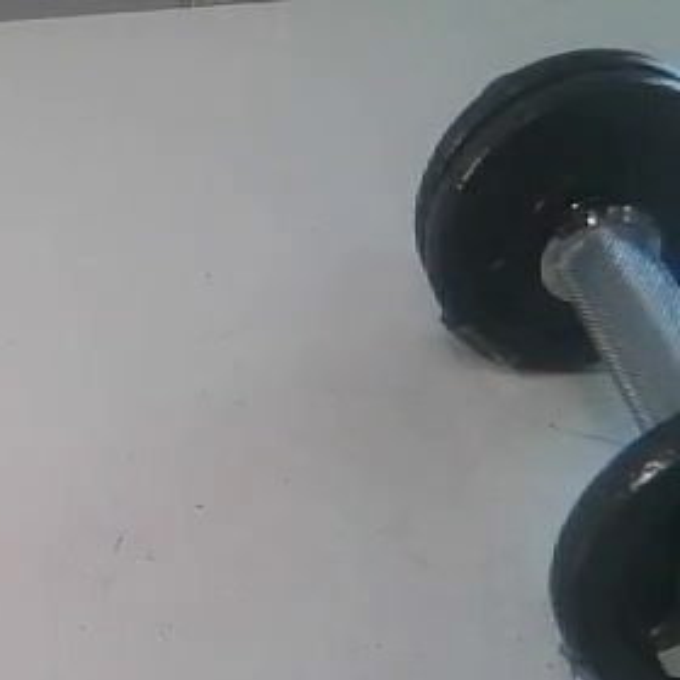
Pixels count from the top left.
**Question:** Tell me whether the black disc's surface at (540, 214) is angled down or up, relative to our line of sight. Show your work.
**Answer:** Normal (right, down, forward): x=0.20, y=0.31, z=-0.93
Result: down

